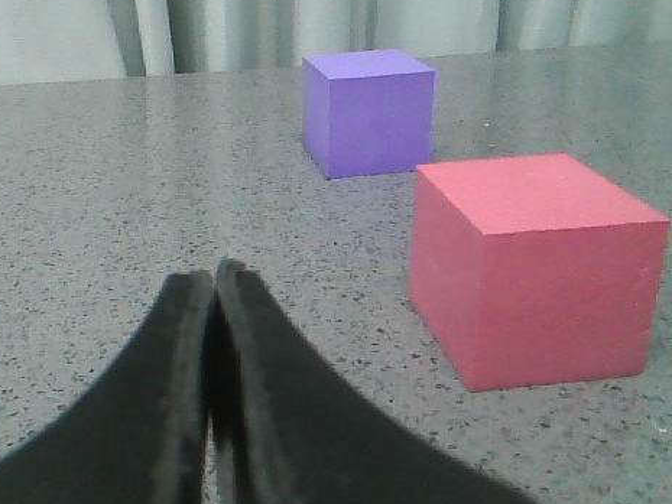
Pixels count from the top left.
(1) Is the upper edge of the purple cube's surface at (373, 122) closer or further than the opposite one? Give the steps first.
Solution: Normal (right, down, forward): x=0.27, y=0.48, z=-0.83
Result: closer
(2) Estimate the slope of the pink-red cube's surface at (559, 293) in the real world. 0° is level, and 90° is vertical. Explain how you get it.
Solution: Normal (right, down, forward): x=0.21, y=0.47, z=-0.86
Up: x=0.02, y=-0.88, z=-0.48
Result: 89 degrees
